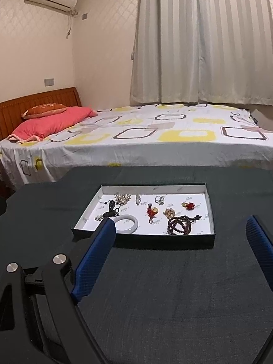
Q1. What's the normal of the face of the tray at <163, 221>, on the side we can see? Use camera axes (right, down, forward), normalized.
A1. [-0.15, -0.87, -0.48]

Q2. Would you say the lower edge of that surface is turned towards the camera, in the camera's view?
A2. Yes.

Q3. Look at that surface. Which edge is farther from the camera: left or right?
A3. Left.

